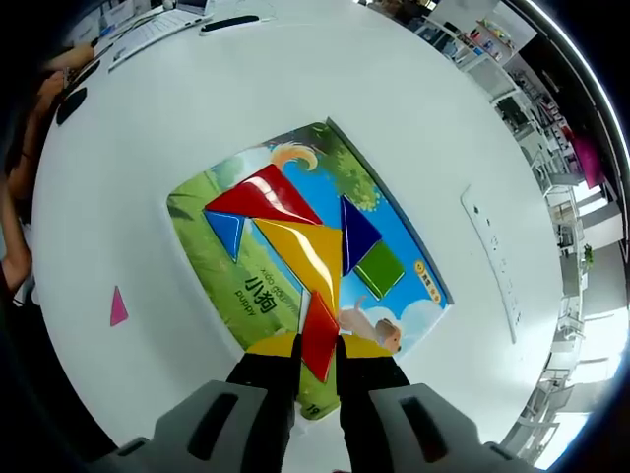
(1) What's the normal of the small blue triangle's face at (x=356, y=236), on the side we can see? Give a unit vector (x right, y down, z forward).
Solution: (0.19, -0.23, -0.95)
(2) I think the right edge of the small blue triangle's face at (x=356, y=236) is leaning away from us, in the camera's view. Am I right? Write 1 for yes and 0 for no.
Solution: 1
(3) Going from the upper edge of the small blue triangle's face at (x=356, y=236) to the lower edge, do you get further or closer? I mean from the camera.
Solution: closer
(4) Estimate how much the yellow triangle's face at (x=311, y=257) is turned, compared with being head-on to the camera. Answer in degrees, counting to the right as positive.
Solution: 11
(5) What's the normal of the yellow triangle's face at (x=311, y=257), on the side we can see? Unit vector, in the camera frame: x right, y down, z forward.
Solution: (0.20, -0.23, -0.95)
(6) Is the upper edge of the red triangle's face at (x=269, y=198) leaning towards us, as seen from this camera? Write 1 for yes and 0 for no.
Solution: 0
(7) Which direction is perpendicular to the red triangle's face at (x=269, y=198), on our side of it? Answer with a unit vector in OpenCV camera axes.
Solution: (0.20, -0.25, -0.95)
